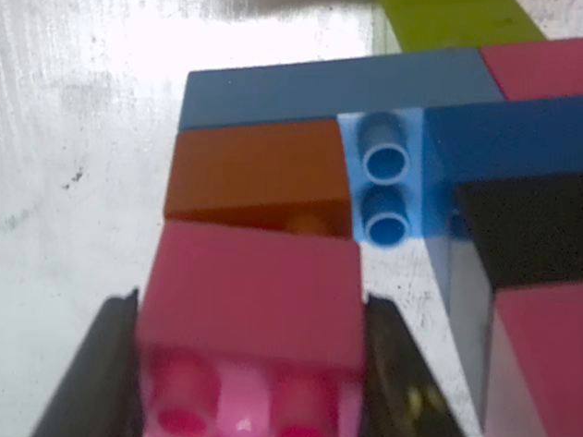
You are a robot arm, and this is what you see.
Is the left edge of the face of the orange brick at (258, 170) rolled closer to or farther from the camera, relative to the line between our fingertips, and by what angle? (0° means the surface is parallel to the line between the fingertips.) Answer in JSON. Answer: {"direction": "farther", "degrees": 6}
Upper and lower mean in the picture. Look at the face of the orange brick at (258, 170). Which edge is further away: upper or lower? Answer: the upper edge
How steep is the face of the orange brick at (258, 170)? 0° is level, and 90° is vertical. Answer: 86 degrees
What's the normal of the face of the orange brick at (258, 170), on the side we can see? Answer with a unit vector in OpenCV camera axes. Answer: [-0.07, -0.66, -0.75]
